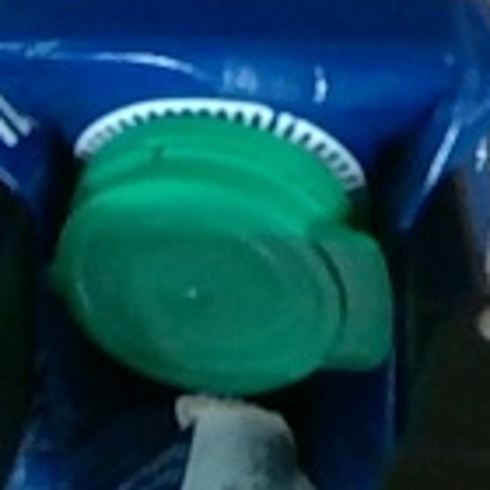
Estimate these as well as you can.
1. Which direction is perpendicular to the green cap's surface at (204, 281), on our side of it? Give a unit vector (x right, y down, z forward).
[-0.18, 0.66, -0.73]
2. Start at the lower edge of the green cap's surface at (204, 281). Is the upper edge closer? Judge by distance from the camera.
Yes
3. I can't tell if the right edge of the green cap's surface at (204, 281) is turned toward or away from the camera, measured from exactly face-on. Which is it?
Toward
